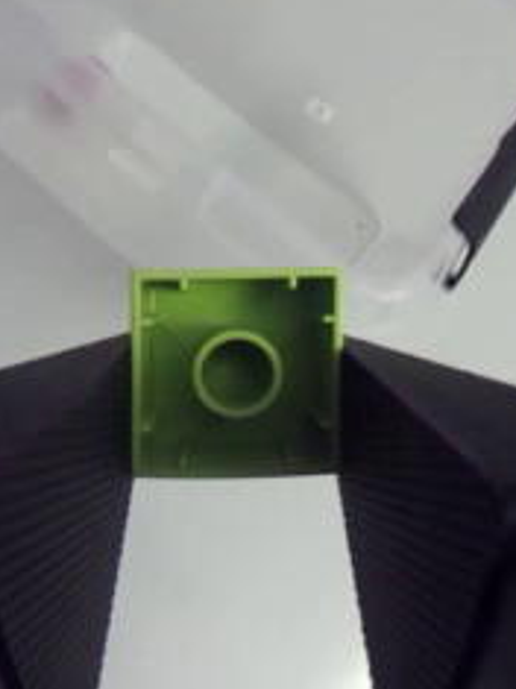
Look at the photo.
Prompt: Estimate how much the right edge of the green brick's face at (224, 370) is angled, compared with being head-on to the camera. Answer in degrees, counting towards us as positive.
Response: -3

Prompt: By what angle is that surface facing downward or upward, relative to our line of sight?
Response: Down by 2 degrees.

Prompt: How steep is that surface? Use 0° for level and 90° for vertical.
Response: 20 degrees.

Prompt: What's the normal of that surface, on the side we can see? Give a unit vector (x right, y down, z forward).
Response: x=0.10, y=0.00, z=-0.99

